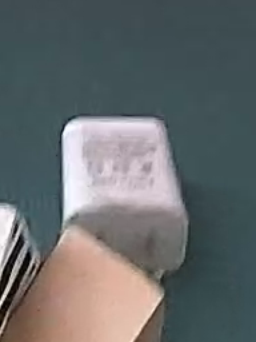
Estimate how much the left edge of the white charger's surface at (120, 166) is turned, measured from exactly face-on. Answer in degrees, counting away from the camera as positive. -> -5
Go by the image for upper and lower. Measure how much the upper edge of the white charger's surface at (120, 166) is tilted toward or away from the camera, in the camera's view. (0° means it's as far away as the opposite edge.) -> 56 degrees away
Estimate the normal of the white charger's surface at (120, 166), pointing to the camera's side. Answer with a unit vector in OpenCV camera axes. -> x=0.06, y=-0.82, z=-0.56
